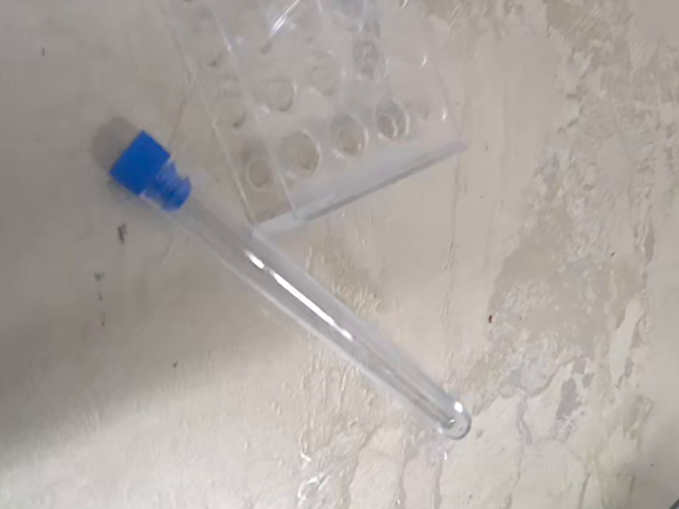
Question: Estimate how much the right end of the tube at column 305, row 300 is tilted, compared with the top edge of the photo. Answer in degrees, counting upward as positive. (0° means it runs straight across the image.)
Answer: -38

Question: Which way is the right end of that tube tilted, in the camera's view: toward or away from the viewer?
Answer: away

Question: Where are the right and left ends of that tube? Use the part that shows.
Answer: column 470, row 428 and column 120, row 155

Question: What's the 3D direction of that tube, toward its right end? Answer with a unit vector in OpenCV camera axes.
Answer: (0.72, 0.58, 0.38)

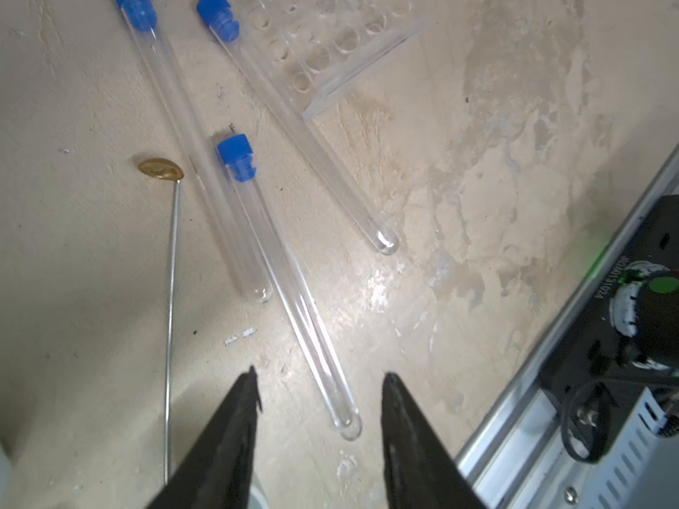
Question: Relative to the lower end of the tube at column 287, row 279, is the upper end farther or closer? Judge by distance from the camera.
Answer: closer

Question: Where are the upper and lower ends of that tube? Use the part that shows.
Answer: column 226, row 138 and column 356, row 437

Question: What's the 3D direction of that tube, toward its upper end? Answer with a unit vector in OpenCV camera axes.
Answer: (-0.40, -0.89, -0.23)

